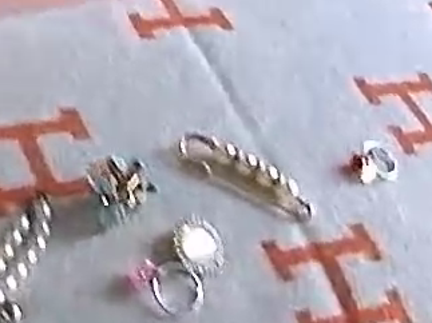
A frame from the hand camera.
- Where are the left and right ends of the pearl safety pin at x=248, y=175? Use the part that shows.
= x=179, y=141 and x=315, y=211
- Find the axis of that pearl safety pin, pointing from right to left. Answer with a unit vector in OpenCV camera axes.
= [-0.90, -0.44, 0.05]
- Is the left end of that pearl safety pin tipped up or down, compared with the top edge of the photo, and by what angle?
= up by 27°
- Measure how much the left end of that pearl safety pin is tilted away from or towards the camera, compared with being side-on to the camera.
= 0°
